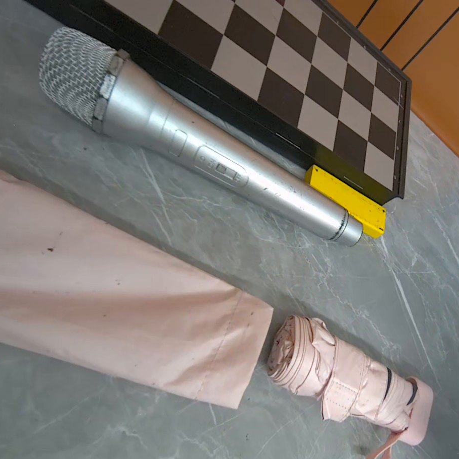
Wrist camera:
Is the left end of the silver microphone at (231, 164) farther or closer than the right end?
Closer
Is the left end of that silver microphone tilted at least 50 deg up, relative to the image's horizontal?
No
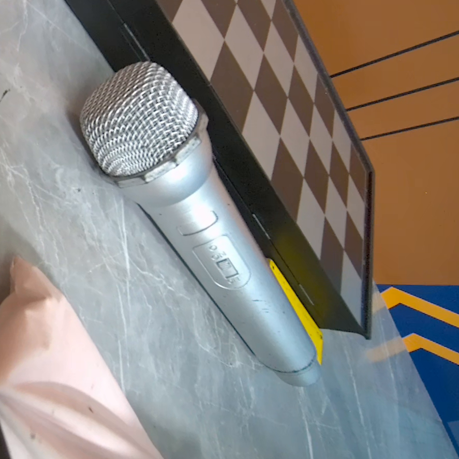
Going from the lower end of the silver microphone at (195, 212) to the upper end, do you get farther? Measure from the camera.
No
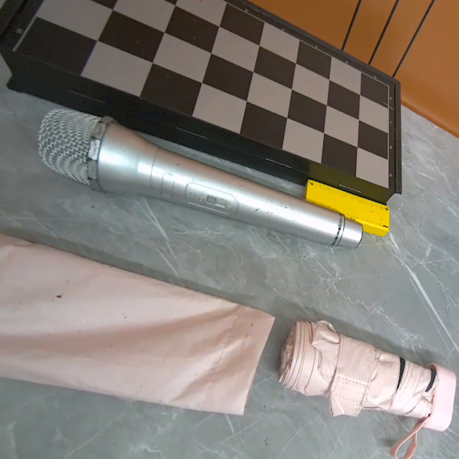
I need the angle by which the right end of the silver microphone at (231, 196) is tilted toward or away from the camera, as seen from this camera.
Away by 2 deg
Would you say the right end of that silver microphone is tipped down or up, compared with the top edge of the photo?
Down
